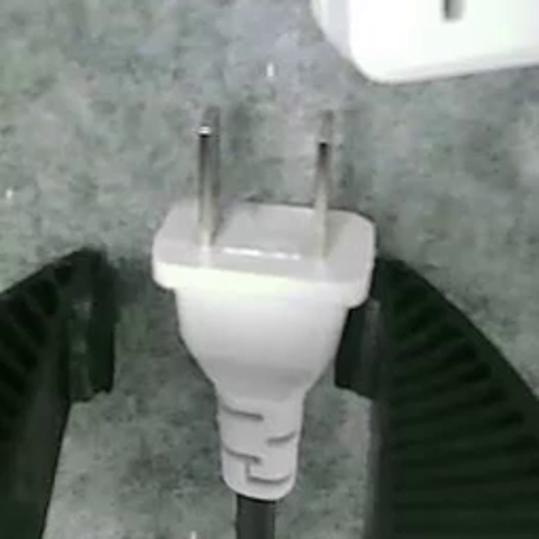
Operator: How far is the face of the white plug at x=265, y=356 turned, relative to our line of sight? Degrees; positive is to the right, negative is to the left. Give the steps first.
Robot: Normal (right, down, forward): (-0.01, 0.58, -0.82)
Result: -1
